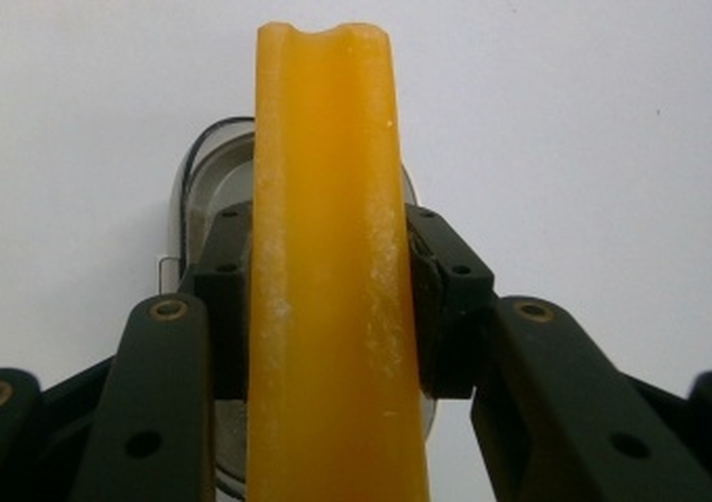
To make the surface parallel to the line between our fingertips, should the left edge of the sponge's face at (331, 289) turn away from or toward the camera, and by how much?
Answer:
Turn it 1 degree toward the camera.
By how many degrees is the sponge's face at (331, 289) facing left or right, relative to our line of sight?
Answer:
4 degrees right.
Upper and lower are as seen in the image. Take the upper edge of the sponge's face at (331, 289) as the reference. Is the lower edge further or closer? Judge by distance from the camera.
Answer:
Closer.
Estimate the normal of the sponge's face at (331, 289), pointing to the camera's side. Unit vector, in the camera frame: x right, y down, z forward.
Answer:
(0.12, -0.27, -0.96)
